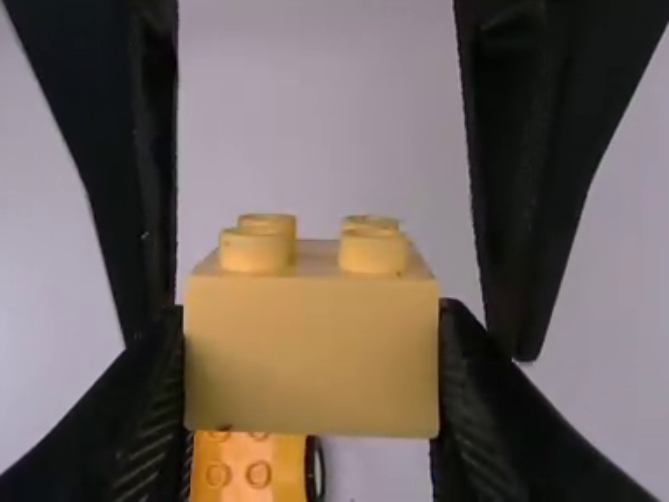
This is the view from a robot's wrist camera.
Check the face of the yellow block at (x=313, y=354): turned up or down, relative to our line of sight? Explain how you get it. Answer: Normal (right, down, forward): x=-0.01, y=0.16, z=-0.99
Result: Down
